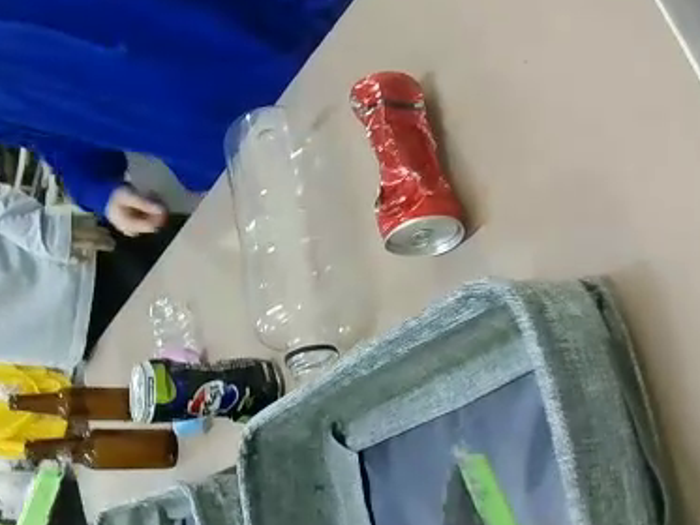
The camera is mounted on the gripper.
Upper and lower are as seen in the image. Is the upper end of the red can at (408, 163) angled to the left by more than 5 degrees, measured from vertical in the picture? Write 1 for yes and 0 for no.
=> 1
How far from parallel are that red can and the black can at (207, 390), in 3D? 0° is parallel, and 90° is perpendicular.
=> 86 degrees.
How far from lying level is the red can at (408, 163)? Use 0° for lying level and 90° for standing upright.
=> 1 degree.
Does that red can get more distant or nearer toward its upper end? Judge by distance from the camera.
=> More distant.
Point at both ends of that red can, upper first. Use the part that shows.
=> (383, 71) and (431, 256)
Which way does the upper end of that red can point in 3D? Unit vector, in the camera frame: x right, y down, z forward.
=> x=-0.16, y=-0.90, z=0.41
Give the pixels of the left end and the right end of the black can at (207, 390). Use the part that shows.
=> (130, 394) and (284, 384)
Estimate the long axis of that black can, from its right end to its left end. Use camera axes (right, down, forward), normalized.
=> x=-0.85, y=-0.02, z=-0.53
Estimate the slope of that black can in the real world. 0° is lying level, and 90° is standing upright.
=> 84 degrees.
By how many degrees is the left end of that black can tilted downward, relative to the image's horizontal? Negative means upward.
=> 4
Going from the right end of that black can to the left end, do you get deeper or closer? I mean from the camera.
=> Closer.
